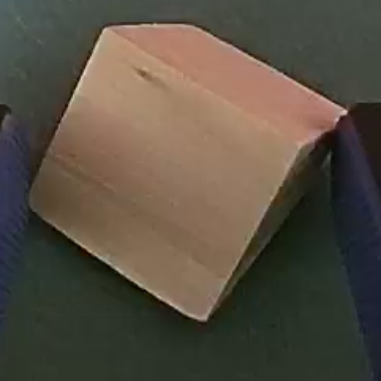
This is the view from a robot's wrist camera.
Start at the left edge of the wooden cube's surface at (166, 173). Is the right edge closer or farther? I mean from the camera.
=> Closer.
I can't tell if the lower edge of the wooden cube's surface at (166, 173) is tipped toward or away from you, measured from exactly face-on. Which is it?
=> Away.
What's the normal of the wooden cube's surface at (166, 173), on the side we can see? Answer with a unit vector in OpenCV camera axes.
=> [-0.34, 0.35, -0.87]
